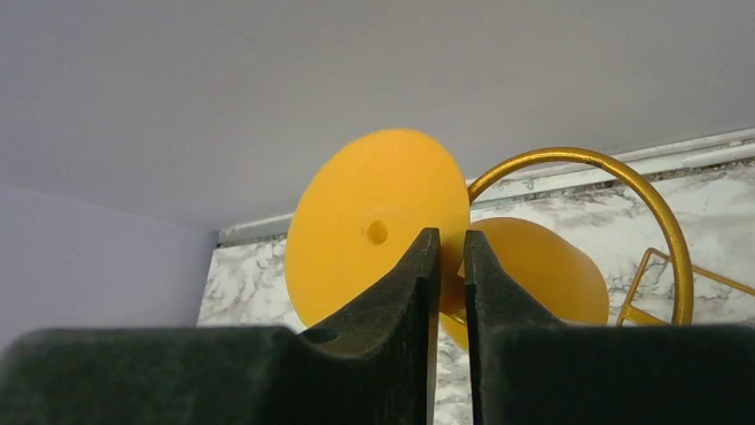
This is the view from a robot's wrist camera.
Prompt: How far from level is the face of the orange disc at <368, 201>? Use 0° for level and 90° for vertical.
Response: 12°

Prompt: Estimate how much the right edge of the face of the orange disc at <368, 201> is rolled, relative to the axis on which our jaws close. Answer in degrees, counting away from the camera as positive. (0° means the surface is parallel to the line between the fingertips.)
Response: -23

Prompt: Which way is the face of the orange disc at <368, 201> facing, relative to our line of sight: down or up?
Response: Up

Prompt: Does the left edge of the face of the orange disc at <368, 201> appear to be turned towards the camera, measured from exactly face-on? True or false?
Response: False

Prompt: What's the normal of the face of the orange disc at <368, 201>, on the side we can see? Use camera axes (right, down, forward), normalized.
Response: (-0.56, -0.24, -0.79)

